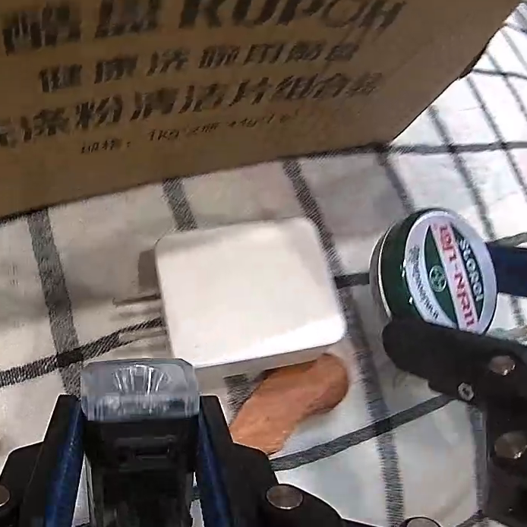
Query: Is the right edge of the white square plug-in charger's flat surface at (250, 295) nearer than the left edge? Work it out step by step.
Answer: Normal (right, down, forward): x=0.20, y=-0.44, z=-0.88
Result: No.
